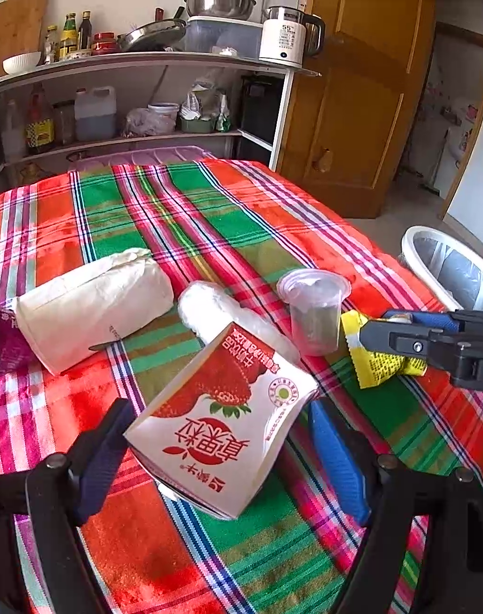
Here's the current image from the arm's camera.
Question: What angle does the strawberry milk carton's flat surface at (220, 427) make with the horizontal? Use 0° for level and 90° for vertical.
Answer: 7 degrees

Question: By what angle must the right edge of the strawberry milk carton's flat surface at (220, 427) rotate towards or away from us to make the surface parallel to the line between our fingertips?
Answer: turn it towards us by 11 degrees

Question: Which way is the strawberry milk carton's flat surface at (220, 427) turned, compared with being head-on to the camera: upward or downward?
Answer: up

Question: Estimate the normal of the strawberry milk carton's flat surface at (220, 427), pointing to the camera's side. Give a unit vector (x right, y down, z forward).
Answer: (0.26, -0.62, -0.74)

